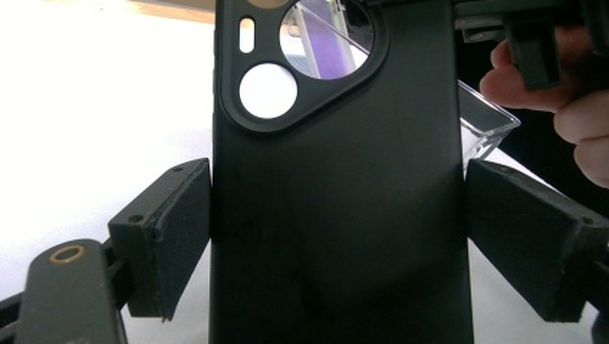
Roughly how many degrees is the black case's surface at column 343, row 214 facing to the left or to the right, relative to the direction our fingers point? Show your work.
Normal (right, down, forward): [-0.05, -0.21, -0.98]
Fingers: [0.00, -0.30, 0.95]
Result: 3 deg left
